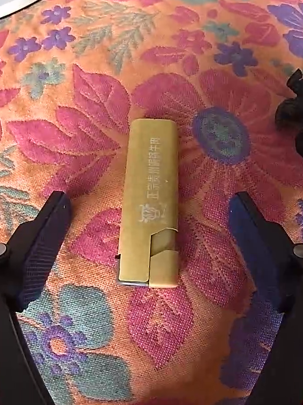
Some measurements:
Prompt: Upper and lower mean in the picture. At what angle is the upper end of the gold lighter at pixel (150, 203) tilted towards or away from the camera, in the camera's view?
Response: Away from the camera by 22 degrees

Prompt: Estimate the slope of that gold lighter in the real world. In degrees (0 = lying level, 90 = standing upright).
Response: 0 degrees

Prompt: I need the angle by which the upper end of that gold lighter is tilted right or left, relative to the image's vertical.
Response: Right by 4 degrees

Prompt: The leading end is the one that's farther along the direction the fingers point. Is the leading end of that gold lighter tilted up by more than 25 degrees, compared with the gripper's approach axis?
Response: Yes

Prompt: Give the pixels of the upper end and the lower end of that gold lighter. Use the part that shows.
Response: (156, 119) and (144, 286)

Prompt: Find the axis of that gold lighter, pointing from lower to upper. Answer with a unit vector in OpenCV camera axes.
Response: x=0.07, y=-0.93, z=0.35

